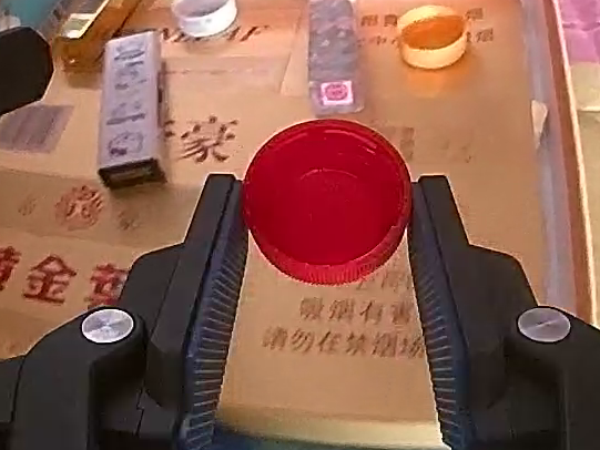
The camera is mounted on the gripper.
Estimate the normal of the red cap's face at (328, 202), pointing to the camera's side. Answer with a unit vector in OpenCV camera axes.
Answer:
x=-0.12, y=-0.15, z=-0.98
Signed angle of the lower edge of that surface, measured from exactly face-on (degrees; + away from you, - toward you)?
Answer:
-10
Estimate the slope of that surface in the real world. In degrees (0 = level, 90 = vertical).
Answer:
24°
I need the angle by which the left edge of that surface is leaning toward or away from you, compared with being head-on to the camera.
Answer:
away by 5°
